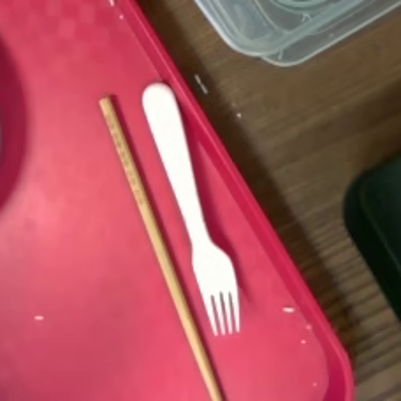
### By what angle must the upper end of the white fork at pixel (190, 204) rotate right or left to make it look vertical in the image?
turn it 17° right

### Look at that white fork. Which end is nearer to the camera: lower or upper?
upper

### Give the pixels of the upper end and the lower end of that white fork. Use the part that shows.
(153, 84) and (230, 333)

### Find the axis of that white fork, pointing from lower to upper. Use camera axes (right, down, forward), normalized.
[-0.30, -0.94, -0.16]

